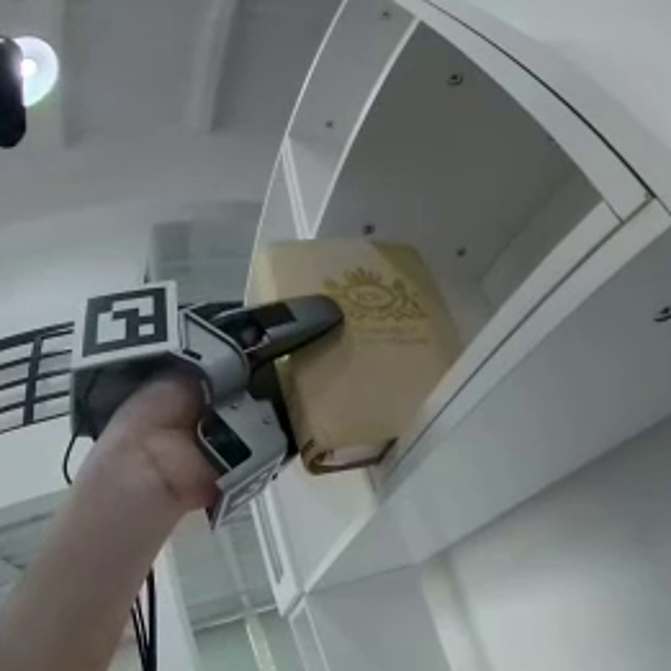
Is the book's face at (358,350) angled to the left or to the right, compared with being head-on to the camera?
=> to the right
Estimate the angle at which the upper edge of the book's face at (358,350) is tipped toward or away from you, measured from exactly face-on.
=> away from me by 39°
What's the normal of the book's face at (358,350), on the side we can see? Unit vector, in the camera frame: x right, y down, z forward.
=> [0.19, -0.64, -0.74]
